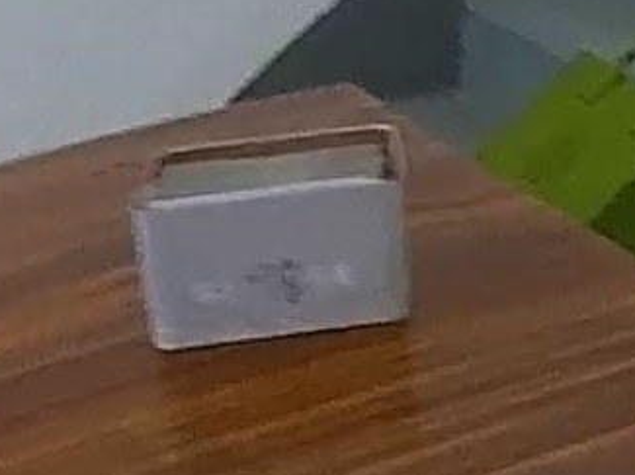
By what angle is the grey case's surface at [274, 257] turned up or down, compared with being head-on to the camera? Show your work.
Normal (right, down, forward): [-0.01, 0.30, -0.95]
Result: 18 deg down
